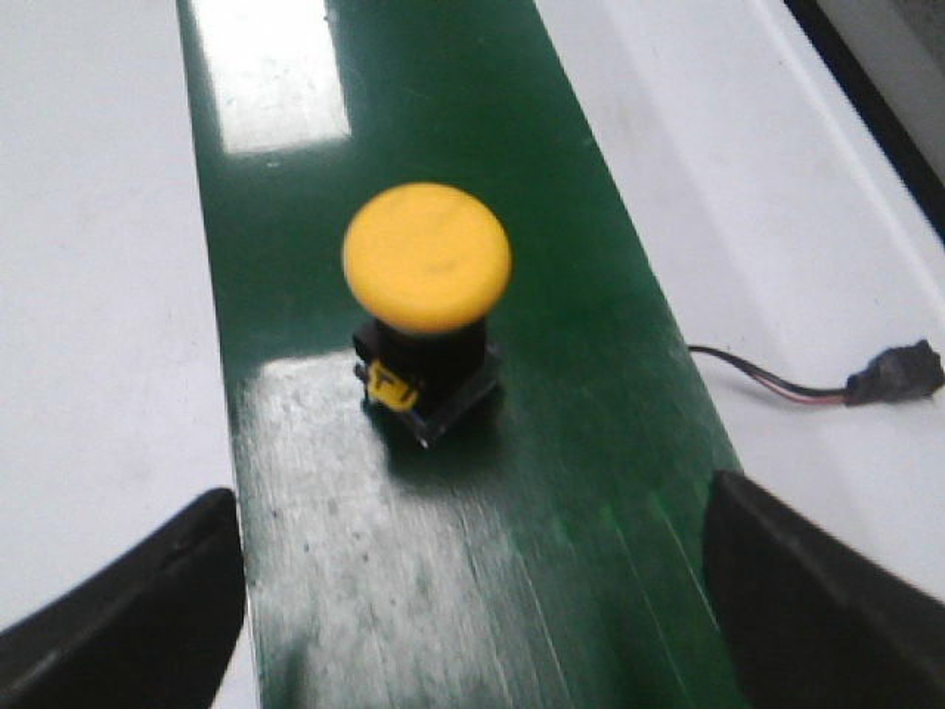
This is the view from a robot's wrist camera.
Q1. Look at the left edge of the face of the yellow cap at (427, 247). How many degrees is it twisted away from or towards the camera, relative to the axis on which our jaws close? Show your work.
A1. Normal (right, down, forward): (0.06, -0.41, -0.91)
Line between the fingertips: (1.00, -0.02, -0.01)
Result: towards the camera by 4 degrees

